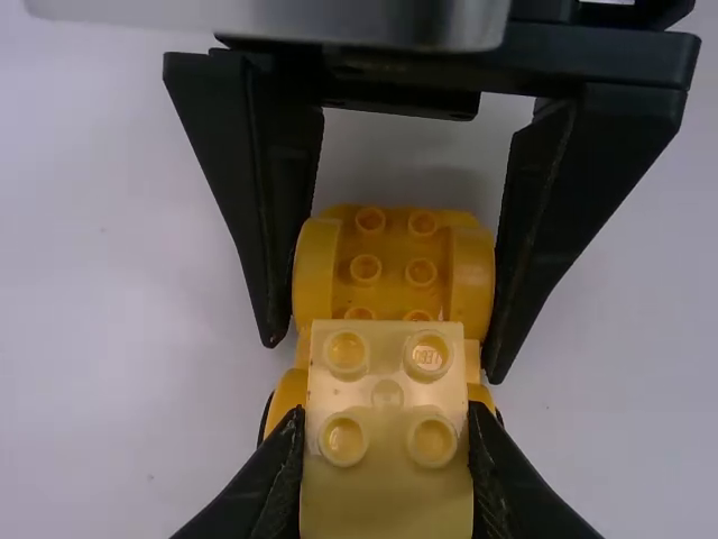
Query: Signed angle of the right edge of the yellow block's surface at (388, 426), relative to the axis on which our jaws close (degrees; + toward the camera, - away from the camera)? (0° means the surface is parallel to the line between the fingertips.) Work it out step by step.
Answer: Normal (right, down, forward): x=-0.02, y=-0.41, z=-0.91
Line between the fingertips: x=1.00, y=-0.01, z=-0.03
Result: 0
